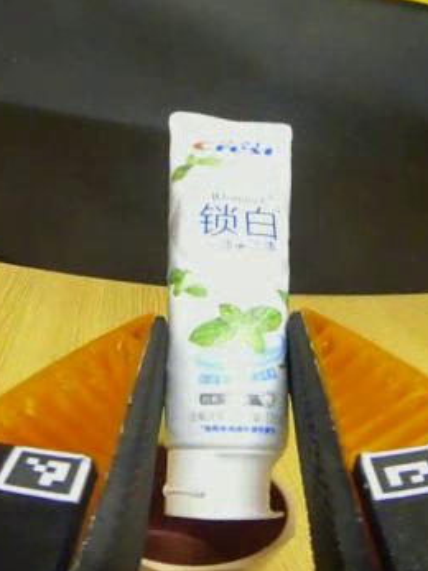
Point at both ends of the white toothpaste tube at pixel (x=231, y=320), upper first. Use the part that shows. (x=244, y=115) and (x=216, y=519)
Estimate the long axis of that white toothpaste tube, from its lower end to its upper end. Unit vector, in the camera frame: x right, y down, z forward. (0.07, -0.96, 0.25)
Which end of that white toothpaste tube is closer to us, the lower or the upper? Lower
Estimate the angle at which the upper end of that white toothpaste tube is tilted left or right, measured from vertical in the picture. Right by 4 degrees
